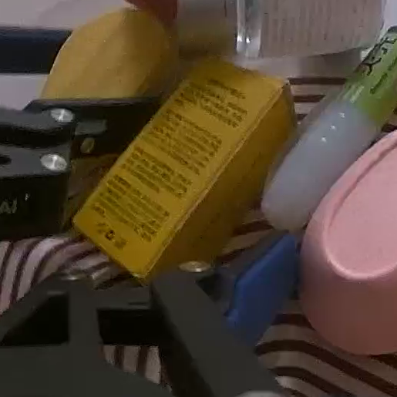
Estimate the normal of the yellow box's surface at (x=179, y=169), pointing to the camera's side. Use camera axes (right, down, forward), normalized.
[-0.33, -0.42, -0.84]
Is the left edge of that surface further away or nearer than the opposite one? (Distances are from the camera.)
Further away
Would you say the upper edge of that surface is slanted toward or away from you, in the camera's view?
Away
